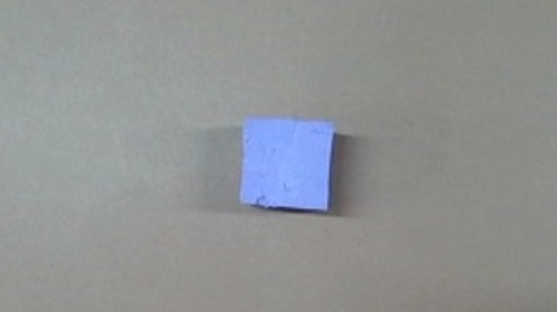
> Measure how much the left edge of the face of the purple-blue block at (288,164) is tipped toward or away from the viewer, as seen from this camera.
away by 2°
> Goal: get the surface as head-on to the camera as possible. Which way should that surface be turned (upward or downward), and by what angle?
turn it down by 3°
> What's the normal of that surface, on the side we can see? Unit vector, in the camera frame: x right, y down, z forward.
(-0.04, -0.06, -1.00)
